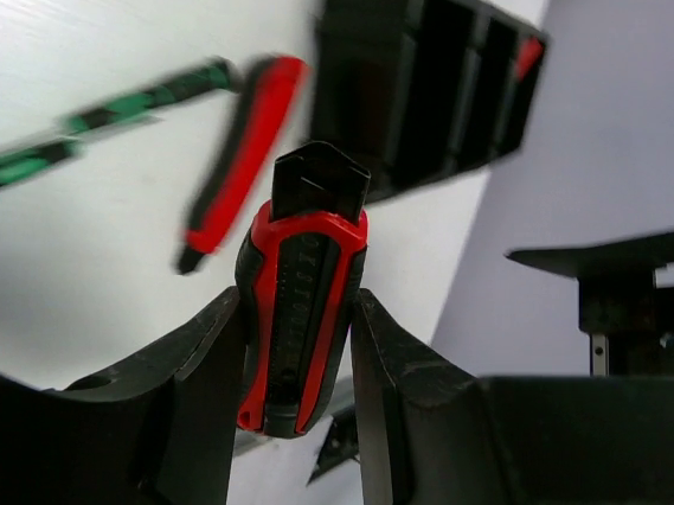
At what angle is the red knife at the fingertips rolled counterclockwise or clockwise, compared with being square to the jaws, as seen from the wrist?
7° clockwise
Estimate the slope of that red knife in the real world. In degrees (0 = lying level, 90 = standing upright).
5°
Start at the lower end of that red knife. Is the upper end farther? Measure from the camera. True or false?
false
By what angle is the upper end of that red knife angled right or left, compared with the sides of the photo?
7° right
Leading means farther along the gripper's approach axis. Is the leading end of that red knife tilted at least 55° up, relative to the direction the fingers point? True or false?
true
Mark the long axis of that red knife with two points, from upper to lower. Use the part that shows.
[319, 141] and [283, 438]
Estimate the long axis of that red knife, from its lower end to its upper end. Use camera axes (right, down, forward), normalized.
x=0.14, y=-0.85, z=-0.50
